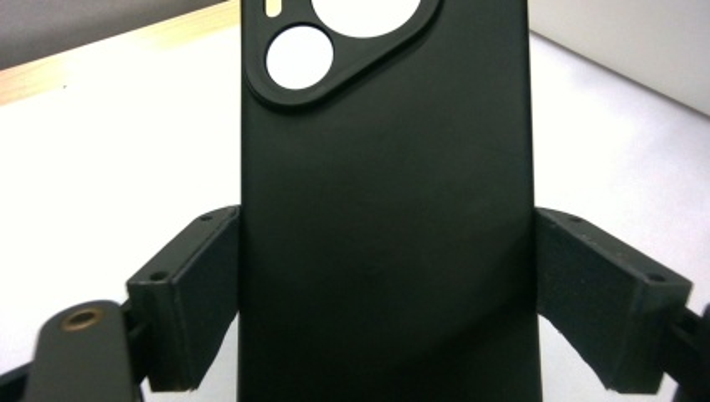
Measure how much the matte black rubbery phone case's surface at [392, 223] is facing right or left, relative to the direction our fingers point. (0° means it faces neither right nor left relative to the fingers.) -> left by 4°
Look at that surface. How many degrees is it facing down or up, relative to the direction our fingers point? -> up by 18°
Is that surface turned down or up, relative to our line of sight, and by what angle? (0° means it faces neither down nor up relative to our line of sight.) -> down by 3°
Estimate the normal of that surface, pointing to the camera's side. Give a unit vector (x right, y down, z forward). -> (-0.07, 0.00, -1.00)
